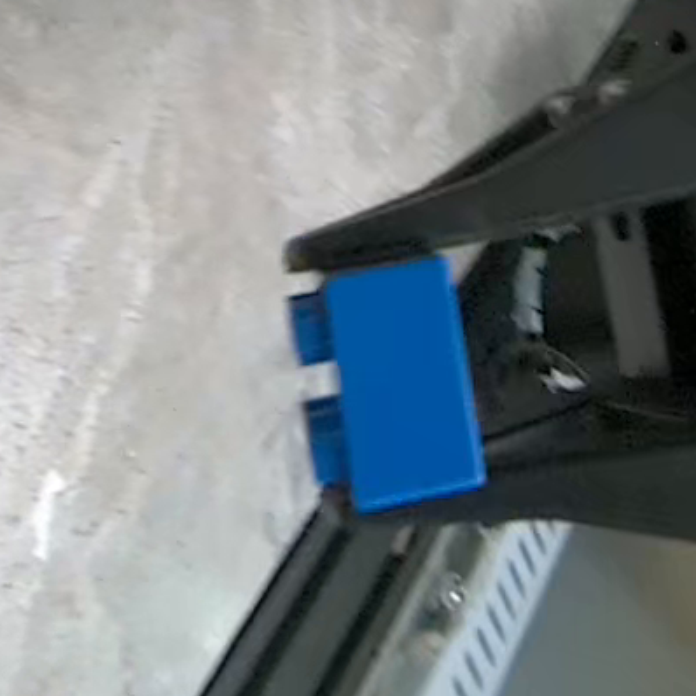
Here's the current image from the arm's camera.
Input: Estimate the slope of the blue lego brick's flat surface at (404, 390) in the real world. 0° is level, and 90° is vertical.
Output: 54 degrees
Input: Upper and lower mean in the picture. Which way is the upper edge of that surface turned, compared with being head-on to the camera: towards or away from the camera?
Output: towards
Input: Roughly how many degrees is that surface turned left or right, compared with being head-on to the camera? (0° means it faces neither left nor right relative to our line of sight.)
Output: 3 degrees left
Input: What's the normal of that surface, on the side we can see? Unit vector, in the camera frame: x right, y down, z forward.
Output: [-0.09, 0.13, -0.99]
